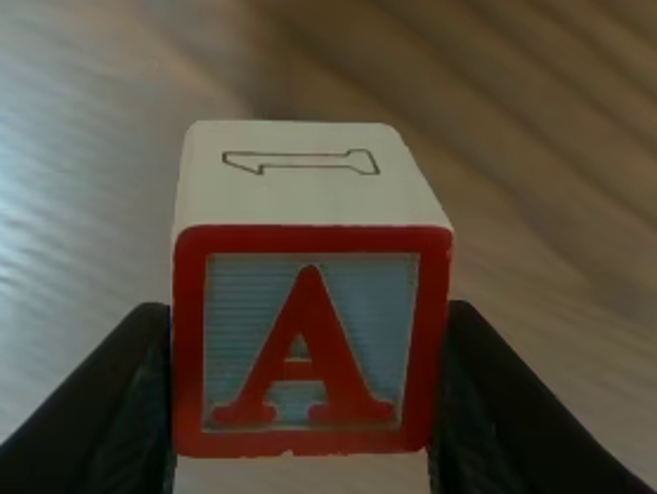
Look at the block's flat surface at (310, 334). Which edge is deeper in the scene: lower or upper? The lower edge.
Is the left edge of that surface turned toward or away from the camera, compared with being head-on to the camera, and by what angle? Toward the camera by 8°.
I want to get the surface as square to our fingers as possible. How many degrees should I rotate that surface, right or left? Turn it left by 6°.
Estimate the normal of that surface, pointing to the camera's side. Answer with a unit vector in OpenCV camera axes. [0.14, 0.41, -0.90]
